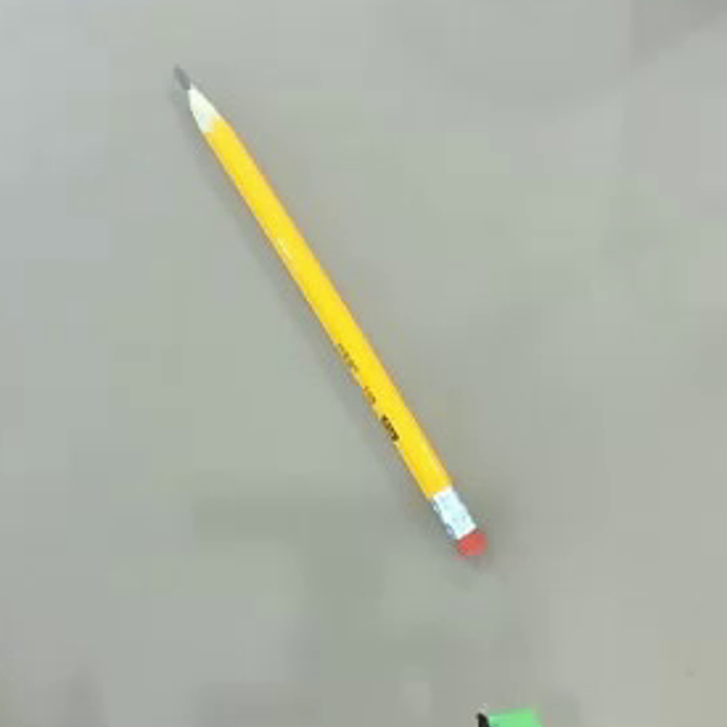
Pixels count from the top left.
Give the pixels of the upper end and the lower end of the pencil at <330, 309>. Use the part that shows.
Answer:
<174, 69> and <476, 555>
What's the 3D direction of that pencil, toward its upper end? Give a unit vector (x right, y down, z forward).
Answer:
(-0.51, -0.84, 0.20)
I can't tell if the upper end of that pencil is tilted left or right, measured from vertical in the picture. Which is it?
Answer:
Left.
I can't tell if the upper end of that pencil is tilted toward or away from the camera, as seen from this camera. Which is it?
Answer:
Away from the camera.
